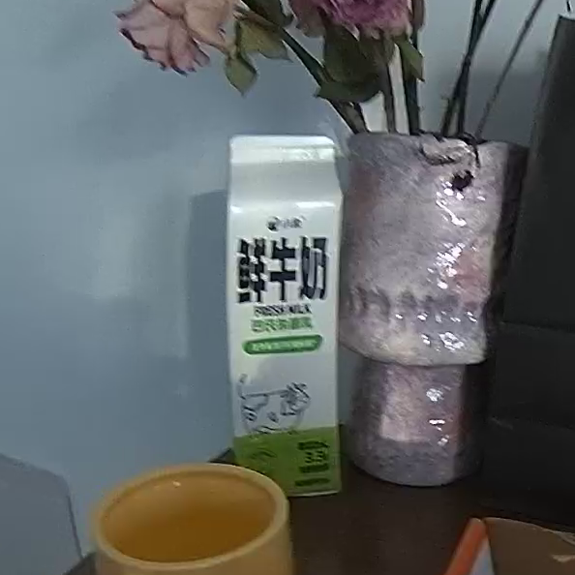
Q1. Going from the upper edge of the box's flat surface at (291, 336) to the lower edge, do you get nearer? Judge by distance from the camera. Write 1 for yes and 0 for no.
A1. 0

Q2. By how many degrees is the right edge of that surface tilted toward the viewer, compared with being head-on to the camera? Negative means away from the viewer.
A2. -8

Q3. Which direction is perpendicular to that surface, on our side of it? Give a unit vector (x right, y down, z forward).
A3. (0.12, 0.18, -0.98)

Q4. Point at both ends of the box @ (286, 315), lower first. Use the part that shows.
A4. (290, 495) and (297, 136)

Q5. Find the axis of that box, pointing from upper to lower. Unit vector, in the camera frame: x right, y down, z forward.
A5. (-0.01, 0.99, 0.16)

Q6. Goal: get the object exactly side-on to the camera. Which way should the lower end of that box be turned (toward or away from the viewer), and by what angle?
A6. Turn it toward the viewer by 12°

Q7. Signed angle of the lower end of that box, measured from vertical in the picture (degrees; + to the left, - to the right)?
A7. 1

